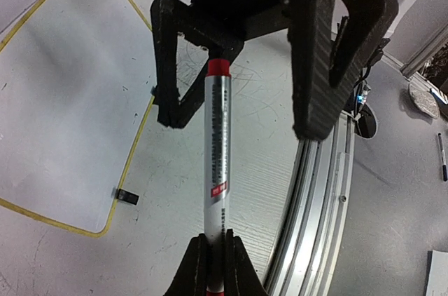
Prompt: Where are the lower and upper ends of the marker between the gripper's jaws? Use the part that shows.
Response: column 215, row 295 and column 220, row 59

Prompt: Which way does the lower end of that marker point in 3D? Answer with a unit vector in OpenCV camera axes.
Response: [-0.02, 1.00, -0.02]

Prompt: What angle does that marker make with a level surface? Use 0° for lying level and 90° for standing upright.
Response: 21°

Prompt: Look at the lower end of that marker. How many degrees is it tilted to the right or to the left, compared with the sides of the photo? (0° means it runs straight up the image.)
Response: left by 1°

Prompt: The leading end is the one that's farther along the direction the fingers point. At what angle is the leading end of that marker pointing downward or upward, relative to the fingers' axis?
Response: up by 57°

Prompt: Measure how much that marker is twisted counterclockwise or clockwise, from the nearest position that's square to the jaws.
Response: CW by 2°

